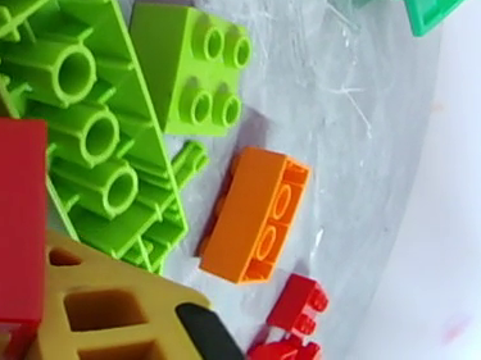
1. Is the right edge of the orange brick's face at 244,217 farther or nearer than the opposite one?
Nearer
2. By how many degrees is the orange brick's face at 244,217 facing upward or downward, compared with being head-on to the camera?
Up by 7°
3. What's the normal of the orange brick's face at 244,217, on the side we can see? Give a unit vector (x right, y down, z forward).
x=-0.43, y=-0.16, z=-0.89
